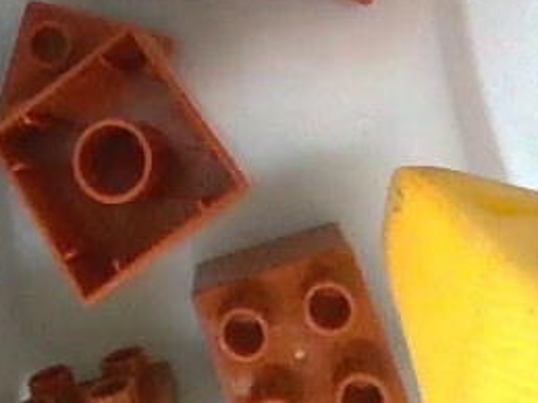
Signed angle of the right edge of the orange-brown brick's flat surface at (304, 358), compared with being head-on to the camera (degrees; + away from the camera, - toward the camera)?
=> 3
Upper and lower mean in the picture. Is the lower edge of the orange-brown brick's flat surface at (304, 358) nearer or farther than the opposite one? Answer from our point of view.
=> farther
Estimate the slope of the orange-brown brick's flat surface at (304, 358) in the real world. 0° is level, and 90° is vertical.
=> 1 degree
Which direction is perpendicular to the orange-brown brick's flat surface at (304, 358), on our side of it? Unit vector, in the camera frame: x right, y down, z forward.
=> (0.02, 0.14, -0.99)
